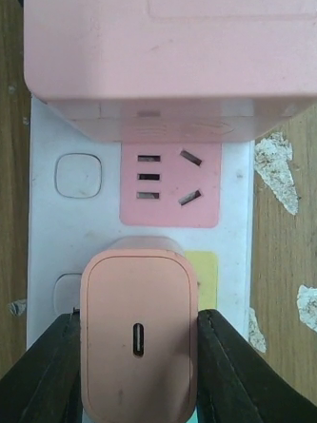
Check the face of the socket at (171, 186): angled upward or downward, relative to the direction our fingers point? Up.
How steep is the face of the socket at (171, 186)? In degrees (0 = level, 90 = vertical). 1 deg.
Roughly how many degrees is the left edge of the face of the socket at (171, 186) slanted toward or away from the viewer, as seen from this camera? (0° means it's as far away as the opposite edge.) 2 deg toward.
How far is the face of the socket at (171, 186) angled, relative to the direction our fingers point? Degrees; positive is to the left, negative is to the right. 3
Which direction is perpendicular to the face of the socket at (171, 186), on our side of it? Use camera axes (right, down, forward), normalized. x=0.00, y=0.03, z=-1.00
